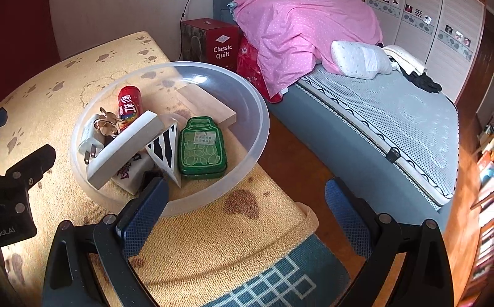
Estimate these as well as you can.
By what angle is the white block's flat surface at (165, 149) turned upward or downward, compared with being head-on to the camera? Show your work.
Normal (right, down, forward): (0.11, -0.57, -0.82)
Result: 37° upward
